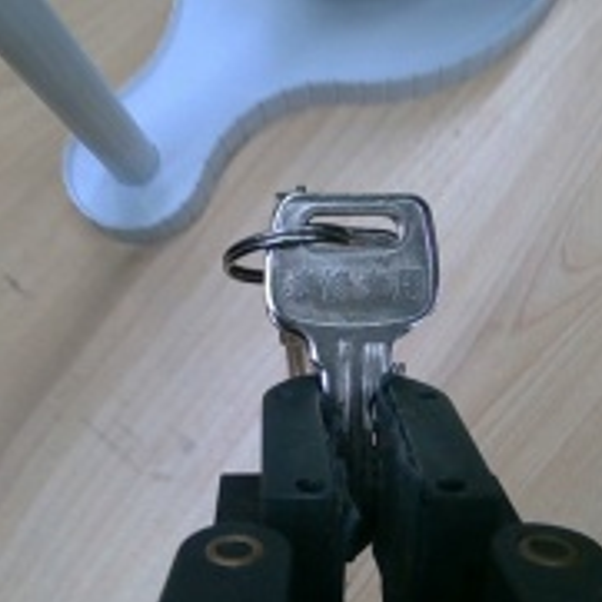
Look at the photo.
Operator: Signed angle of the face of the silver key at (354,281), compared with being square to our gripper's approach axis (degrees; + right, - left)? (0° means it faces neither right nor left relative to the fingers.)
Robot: 0
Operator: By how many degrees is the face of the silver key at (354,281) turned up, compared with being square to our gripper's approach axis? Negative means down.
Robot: 20
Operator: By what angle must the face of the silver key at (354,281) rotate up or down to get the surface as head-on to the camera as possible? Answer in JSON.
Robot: {"turn": "down", "degrees": 11}
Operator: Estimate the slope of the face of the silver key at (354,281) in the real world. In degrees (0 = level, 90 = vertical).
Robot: 9 degrees
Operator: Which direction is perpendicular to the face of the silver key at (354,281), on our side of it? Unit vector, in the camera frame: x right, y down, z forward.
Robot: (0.03, -0.17, -0.99)
